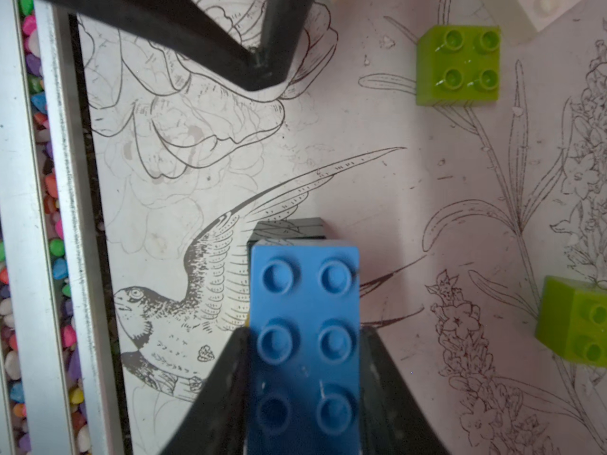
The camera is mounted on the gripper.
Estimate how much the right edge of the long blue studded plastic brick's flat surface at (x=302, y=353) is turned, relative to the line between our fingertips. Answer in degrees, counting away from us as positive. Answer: 2
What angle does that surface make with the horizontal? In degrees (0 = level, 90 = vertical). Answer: 15°
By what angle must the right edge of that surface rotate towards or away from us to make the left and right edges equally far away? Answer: Turn it towards us by 2°
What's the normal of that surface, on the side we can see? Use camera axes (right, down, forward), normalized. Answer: (0.03, -0.06, -1.00)
